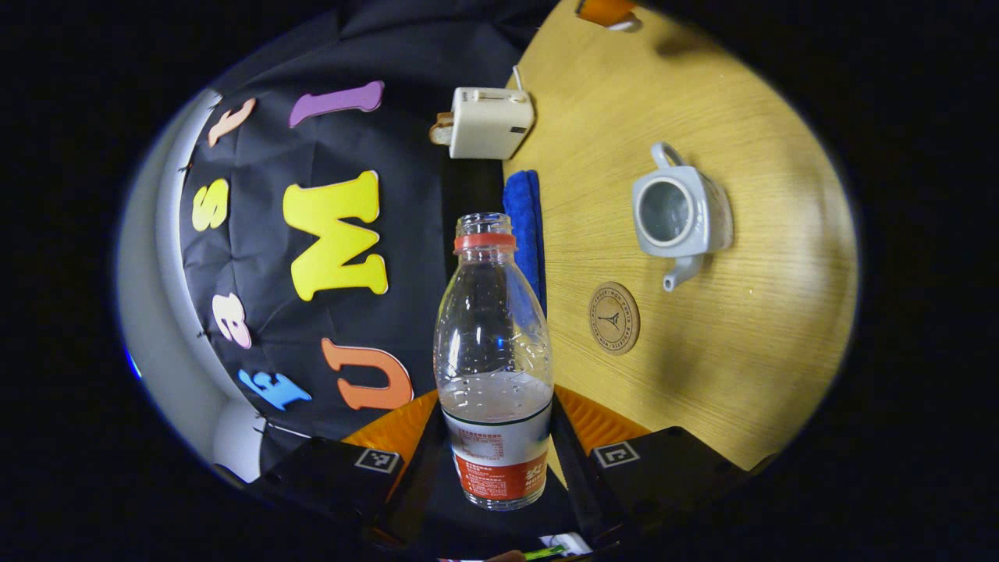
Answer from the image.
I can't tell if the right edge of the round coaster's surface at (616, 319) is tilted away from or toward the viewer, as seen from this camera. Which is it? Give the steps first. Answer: Normal (right, down, forward): x=-0.95, y=0.13, z=-0.27
Result: toward
